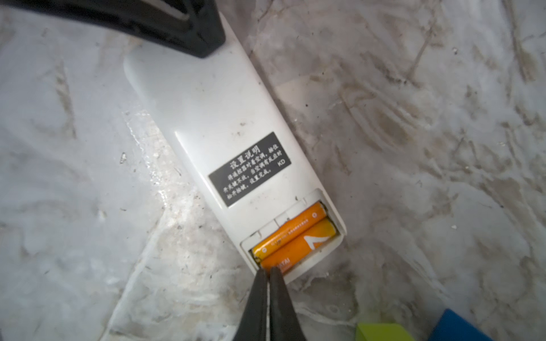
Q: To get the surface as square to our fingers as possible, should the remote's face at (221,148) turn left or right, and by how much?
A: turn it 5 deg left
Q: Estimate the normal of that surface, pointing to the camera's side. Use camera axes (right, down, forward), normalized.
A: (0.11, 0.04, -0.99)
